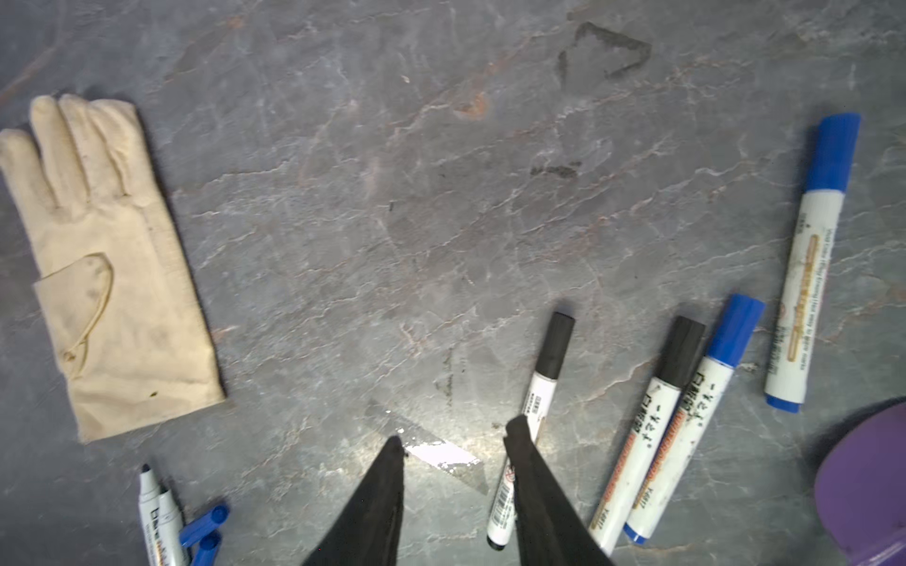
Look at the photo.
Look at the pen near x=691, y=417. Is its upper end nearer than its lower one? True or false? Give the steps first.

Ends: upper x=750, y=297; lower x=632, y=540
Axis, lower to upper (right, down, forward): [0.38, -0.91, -0.13]
Result: True.

